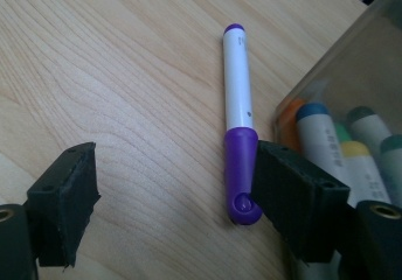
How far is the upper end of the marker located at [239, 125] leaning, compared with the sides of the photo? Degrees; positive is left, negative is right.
1
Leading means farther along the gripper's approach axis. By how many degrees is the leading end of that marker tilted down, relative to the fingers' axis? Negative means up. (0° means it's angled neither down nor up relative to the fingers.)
-42
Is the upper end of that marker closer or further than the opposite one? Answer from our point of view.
Further
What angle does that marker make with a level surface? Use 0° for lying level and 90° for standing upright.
1°
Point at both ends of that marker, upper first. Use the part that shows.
[237, 23] and [240, 224]
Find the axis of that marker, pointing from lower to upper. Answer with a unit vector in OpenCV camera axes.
(0.06, -0.85, 0.52)
